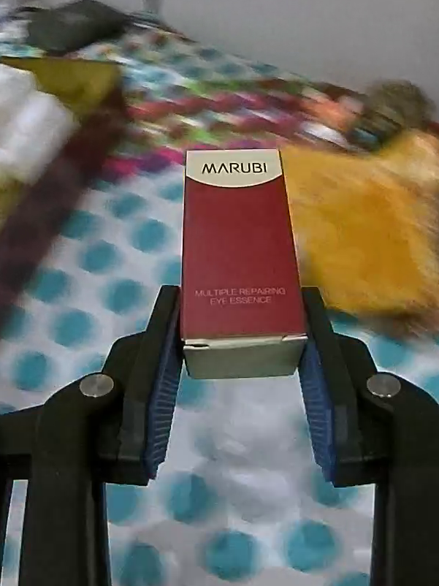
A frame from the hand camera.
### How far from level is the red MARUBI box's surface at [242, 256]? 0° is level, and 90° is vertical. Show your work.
Normal (right, down, forward): x=-0.06, y=-0.44, z=-0.90
Up: x=-0.06, y=-0.55, z=-0.83
Result: 7 degrees.

